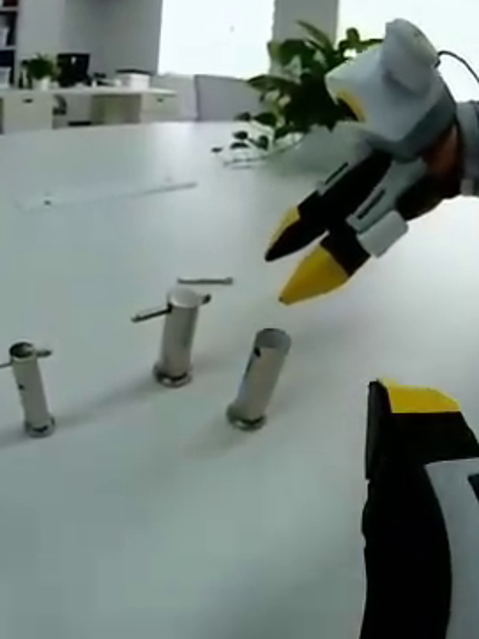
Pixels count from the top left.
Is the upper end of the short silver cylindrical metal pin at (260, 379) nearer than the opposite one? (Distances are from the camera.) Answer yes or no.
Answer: Yes
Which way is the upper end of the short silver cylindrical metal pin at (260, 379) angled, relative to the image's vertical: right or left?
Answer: Right
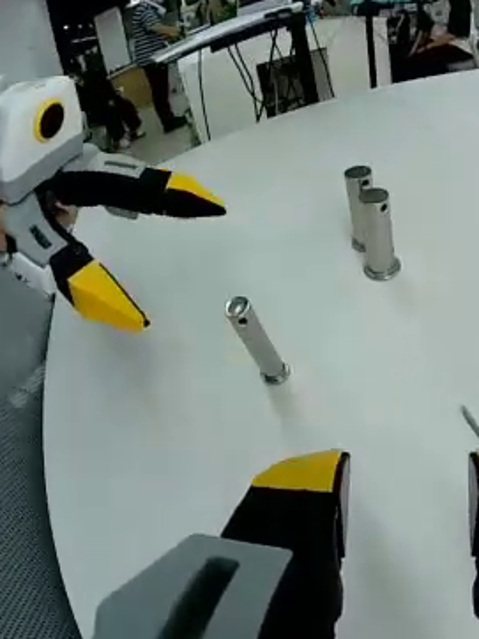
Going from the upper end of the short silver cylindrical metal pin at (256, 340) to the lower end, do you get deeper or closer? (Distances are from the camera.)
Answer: Deeper
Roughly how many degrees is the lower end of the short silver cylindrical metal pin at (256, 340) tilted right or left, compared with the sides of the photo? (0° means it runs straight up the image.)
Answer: Right by 31°
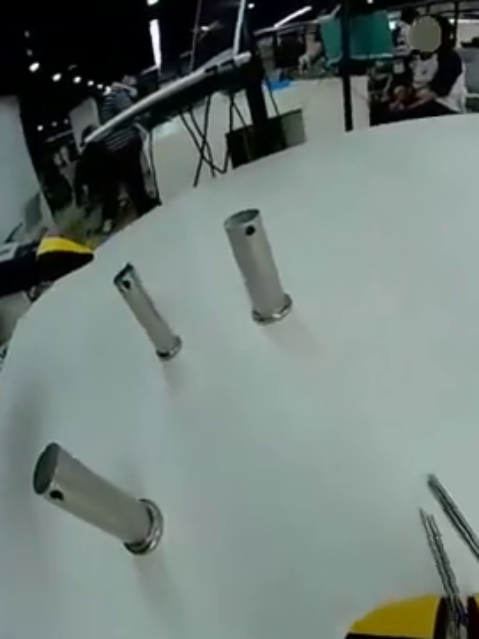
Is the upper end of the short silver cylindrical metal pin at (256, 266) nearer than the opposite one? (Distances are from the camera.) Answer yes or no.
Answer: Yes
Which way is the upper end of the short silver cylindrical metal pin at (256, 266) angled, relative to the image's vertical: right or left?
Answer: Left
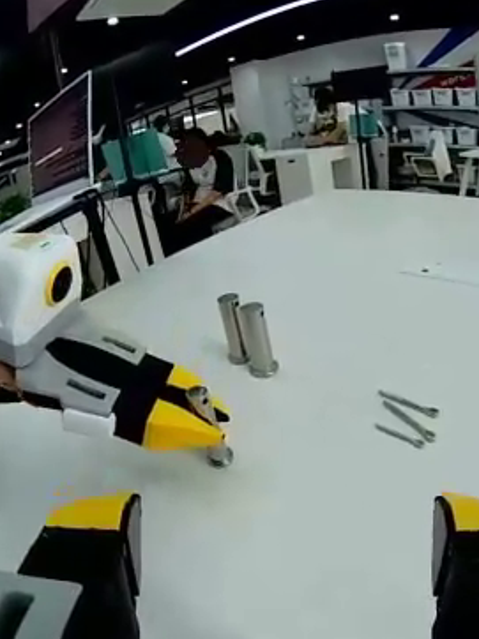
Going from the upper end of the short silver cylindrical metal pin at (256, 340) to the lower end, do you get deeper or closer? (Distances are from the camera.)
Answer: Deeper
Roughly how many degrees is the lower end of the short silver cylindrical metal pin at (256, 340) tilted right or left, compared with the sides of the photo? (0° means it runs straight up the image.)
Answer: Right by 13°
